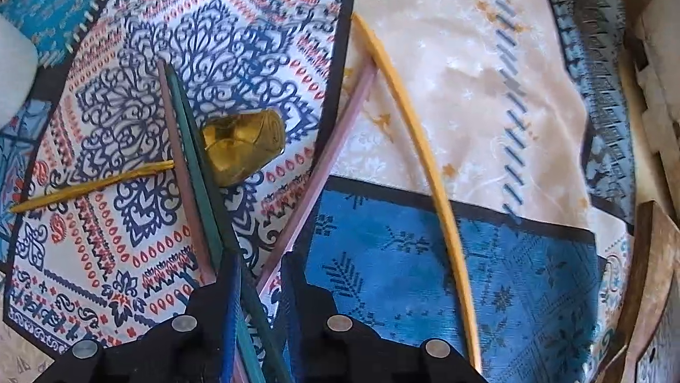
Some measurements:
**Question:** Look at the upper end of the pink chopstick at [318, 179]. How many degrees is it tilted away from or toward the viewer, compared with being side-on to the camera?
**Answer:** Away by 15 deg

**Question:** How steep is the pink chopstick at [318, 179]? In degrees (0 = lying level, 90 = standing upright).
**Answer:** 0 deg

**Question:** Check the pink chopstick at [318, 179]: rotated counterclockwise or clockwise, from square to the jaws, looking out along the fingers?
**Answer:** CW

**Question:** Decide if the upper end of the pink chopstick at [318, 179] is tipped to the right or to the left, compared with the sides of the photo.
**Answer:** Right

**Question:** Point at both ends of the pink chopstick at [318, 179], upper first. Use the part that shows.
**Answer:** [374, 62] and [256, 293]

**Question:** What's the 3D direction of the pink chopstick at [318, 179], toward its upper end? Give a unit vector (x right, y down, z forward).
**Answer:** (0.44, -0.87, 0.21)

